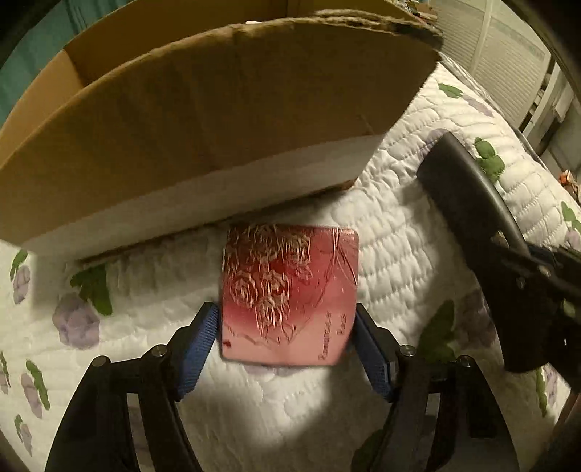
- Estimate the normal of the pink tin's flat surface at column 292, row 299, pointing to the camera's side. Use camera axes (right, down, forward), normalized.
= (0.05, -0.23, -0.97)
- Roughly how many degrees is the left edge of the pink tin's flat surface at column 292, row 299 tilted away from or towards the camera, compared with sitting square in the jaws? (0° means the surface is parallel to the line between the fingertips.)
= 0°
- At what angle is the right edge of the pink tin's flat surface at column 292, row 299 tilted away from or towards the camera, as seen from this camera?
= away by 3°
